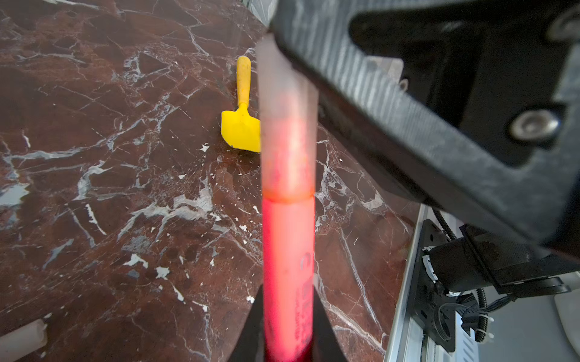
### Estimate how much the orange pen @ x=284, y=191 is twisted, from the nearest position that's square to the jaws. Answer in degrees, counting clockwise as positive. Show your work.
Ends: upper x=276, y=34; lower x=293, y=361
Axis, lower to upper (right, down, forward): (-0.05, -0.98, -0.21)
Fingers: (-0.02, -0.45, 0.89)
Result: -3

